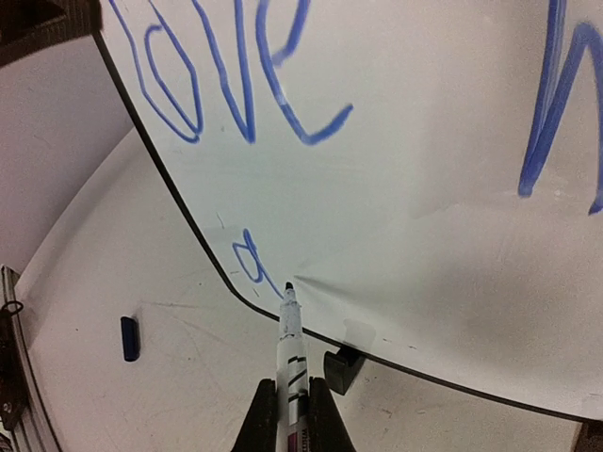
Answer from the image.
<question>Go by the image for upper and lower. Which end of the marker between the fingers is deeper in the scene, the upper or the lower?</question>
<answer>The upper end.</answer>
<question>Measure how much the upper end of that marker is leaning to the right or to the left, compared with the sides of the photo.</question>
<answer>To the left by 1°.</answer>
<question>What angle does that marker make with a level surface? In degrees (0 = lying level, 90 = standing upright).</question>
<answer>28°.</answer>
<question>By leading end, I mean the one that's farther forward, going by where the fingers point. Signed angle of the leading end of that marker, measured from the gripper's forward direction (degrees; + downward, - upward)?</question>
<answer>0</answer>
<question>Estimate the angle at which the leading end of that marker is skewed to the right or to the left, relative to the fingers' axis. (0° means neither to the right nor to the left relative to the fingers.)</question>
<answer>To the left by 1°.</answer>
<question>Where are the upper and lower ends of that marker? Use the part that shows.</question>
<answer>(x=291, y=282) and (x=293, y=451)</answer>
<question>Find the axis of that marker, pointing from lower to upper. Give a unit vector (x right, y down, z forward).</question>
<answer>(-0.03, -0.44, 0.90)</answer>
